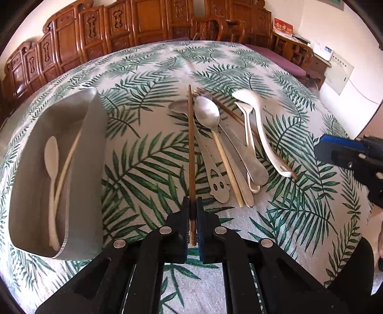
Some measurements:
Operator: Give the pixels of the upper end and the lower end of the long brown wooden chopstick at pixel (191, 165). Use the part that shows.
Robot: (190, 84) and (193, 246)
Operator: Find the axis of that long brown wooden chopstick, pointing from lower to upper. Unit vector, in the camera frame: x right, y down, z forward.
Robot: x=-0.01, y=-0.80, z=0.60
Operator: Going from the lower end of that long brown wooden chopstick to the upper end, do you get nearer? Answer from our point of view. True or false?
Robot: false
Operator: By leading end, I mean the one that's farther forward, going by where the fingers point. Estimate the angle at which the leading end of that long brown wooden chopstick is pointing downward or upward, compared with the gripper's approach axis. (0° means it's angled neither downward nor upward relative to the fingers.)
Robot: 41 degrees upward
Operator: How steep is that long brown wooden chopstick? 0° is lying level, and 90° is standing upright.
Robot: 3 degrees
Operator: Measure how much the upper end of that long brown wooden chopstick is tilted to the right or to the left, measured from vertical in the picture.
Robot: 1 degree to the left
